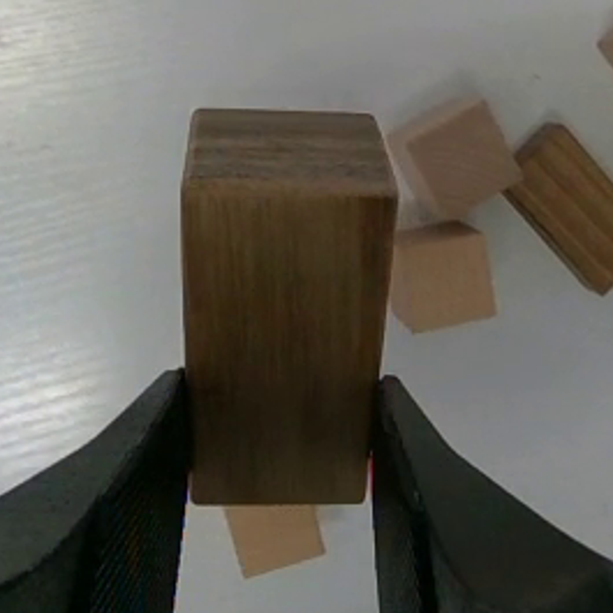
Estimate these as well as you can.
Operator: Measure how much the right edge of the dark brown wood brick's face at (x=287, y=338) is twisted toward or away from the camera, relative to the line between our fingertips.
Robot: 2° away
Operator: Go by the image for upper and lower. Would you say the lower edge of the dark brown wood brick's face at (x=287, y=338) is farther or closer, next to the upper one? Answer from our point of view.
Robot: Farther
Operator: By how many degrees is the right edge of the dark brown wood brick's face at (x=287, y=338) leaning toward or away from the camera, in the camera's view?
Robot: 0°
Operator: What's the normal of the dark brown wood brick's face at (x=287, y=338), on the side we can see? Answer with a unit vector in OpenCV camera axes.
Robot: x=0.01, y=0.51, z=-0.86
